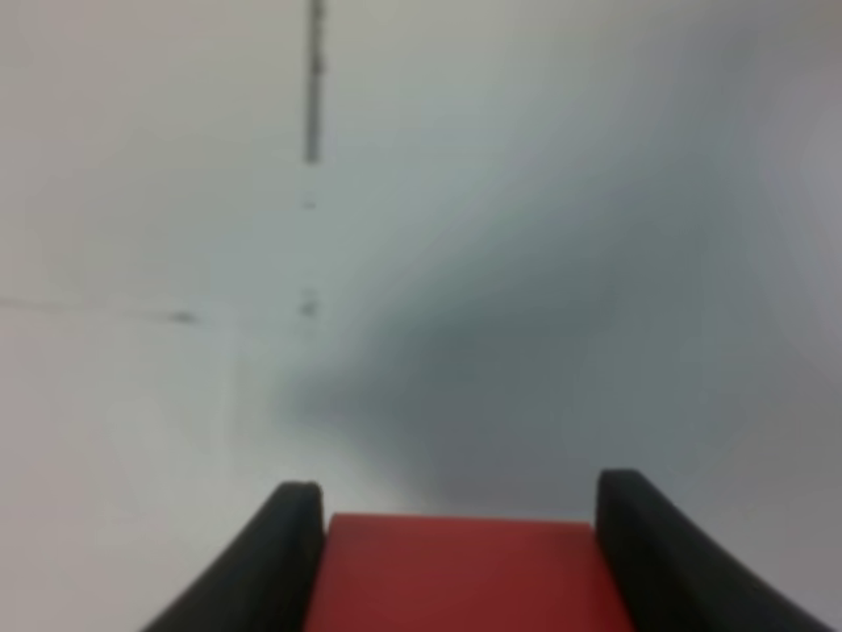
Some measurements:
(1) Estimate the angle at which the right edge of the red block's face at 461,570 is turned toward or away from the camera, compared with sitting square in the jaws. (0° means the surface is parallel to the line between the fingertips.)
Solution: 1 degree toward the camera
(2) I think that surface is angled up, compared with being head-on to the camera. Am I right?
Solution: yes
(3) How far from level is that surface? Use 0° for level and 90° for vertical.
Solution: 72 degrees
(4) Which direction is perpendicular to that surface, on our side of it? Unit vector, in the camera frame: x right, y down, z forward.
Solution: [-0.03, -0.92, -0.38]
